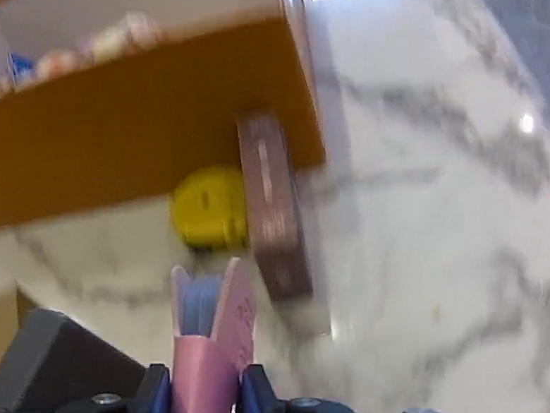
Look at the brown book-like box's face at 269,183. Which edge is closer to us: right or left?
right

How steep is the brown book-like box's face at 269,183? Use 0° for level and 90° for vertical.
1 degree

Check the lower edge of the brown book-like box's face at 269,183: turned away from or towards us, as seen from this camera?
towards

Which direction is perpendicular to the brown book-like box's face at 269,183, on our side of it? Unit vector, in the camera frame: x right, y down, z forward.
(-0.22, -0.61, -0.76)

